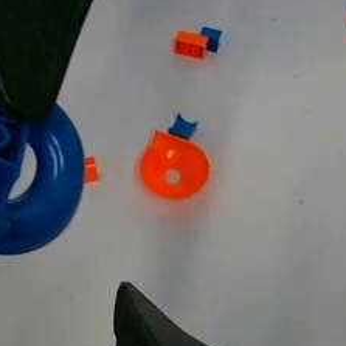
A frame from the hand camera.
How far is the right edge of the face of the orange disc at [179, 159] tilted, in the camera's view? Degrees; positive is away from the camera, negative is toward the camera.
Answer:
5
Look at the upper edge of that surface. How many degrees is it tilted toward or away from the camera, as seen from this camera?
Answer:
19° away from the camera
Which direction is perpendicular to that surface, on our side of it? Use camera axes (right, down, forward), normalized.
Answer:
(0.08, -0.31, -0.95)
